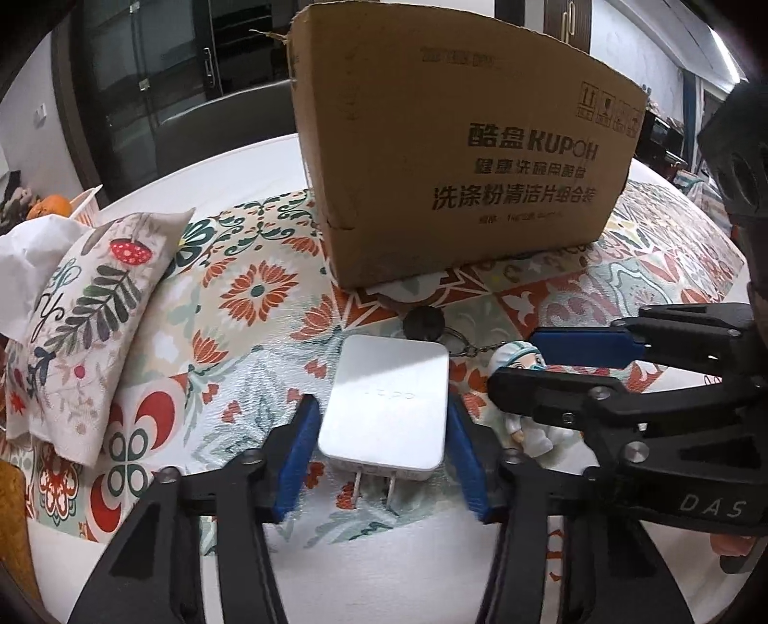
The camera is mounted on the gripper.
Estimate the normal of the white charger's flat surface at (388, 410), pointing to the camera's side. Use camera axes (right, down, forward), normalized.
x=-0.01, y=-0.65, z=-0.76
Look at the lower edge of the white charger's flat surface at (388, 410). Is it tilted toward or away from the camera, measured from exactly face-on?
toward
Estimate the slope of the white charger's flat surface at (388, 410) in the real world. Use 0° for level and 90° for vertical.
1 degree
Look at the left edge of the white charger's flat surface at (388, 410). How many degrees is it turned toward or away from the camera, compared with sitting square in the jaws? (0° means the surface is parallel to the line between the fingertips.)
2 degrees away
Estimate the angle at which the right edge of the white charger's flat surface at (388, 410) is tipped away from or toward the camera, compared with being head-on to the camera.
0 degrees
